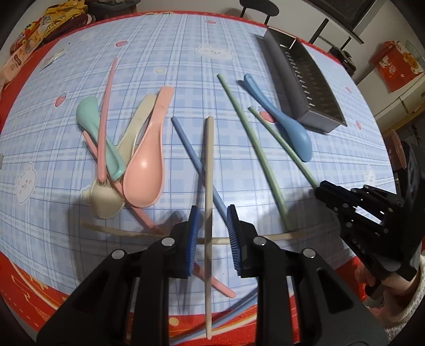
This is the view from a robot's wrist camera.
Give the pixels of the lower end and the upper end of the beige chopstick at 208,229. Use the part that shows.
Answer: 208,339 and 209,116
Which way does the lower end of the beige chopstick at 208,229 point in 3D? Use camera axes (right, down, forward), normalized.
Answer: [0.00, 0.96, -0.28]
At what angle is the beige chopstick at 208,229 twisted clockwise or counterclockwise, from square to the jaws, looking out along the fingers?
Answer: 0 deg
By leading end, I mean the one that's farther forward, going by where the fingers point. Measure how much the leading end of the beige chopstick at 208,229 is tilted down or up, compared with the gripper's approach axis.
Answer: Up by 58 deg
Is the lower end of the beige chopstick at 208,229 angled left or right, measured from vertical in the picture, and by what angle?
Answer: 0 deg
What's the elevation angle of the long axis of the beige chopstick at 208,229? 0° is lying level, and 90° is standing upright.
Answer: 1 deg
